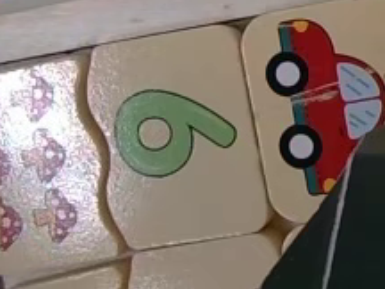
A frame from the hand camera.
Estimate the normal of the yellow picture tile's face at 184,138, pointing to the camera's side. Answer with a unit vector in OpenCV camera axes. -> x=-0.42, y=0.15, z=-0.89
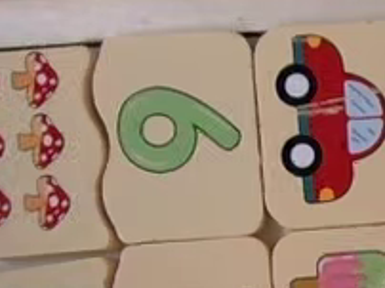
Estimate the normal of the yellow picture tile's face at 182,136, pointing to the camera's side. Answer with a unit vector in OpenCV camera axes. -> x=-0.24, y=-0.18, z=-0.95
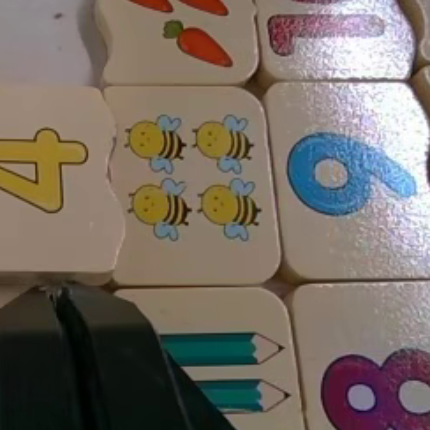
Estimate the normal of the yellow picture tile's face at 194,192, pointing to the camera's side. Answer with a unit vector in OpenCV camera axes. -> x=0.26, y=-0.34, z=-0.90
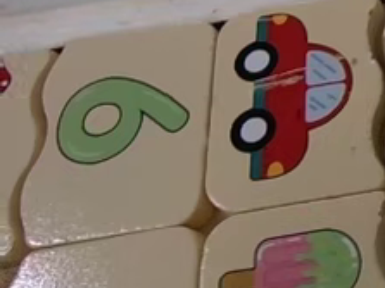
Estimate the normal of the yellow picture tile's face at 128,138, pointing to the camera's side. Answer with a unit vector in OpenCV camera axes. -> x=-0.48, y=-0.34, z=-0.81
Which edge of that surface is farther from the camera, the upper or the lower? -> The upper edge
